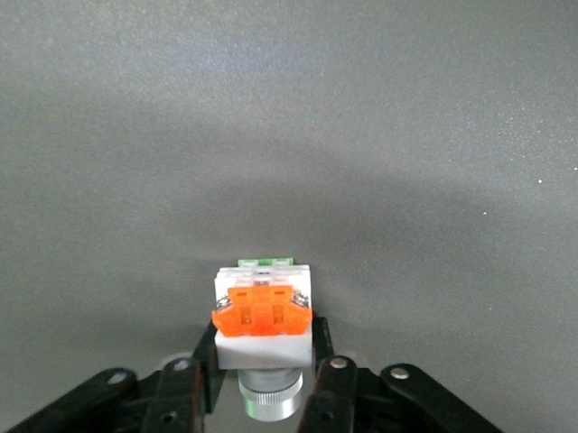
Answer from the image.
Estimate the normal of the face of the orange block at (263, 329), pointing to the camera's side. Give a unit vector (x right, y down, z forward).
(0.06, 0.09, -0.99)

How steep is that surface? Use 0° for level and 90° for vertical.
10°

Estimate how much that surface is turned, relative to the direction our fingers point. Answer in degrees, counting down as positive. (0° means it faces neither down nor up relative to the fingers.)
1

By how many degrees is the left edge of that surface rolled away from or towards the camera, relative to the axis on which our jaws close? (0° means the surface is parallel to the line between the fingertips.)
towards by 4°

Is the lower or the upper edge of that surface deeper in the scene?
lower

